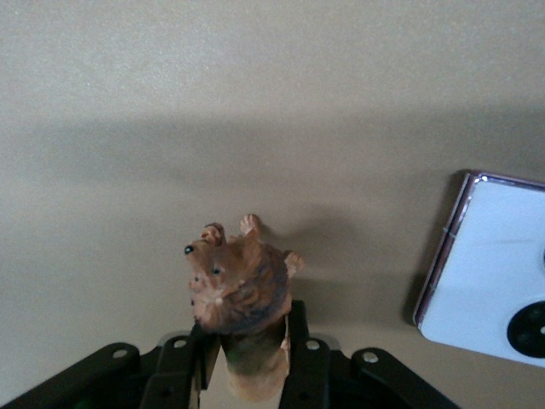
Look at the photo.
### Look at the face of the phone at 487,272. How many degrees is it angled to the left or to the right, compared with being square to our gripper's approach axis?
10 degrees to the left.

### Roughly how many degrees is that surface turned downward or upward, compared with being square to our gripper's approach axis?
11 degrees downward.

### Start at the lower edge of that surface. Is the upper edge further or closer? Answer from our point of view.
Closer.

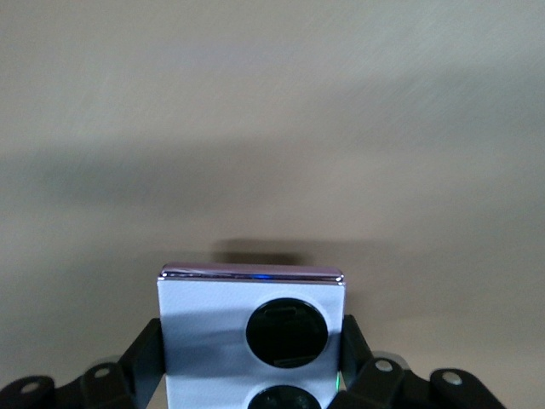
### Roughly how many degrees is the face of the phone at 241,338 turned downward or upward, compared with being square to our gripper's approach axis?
5 degrees downward.

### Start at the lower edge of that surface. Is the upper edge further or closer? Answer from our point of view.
Closer.

